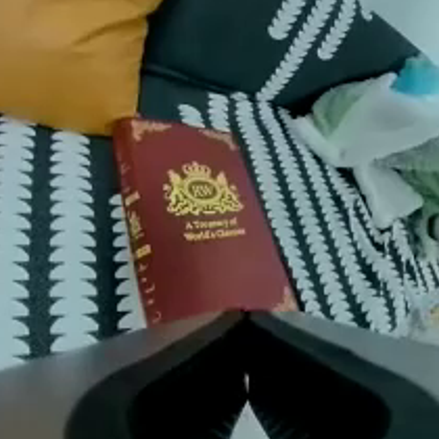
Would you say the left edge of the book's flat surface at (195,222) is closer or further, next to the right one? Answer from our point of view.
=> closer
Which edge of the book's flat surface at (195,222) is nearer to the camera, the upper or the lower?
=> lower
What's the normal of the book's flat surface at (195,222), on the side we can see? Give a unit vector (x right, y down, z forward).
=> [0.50, -0.38, -0.78]
